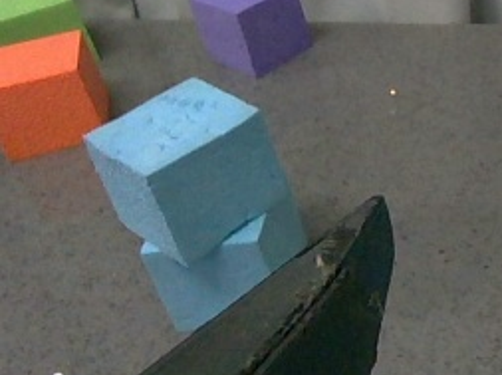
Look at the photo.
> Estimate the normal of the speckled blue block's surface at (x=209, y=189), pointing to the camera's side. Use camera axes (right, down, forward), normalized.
[0.54, 0.37, -0.76]
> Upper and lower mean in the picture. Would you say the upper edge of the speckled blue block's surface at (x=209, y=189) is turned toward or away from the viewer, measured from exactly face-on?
toward
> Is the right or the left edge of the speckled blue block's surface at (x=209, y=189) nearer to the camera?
left
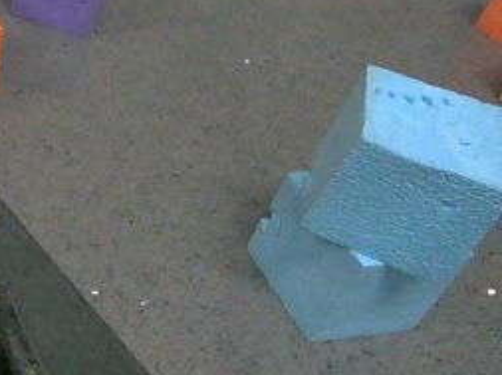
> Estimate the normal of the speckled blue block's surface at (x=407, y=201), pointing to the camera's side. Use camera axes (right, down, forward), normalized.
[-0.17, 0.61, -0.78]
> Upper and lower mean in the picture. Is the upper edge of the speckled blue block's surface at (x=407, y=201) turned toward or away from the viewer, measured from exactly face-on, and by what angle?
38° toward
